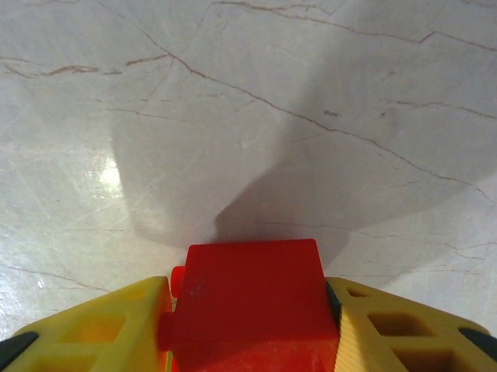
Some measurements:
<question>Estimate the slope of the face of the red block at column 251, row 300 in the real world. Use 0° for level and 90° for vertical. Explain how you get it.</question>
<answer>Normal (right, down, forward): [0.00, -0.84, -0.54]
Up: [0.10, 0.55, -0.83]
Result: 89°</answer>
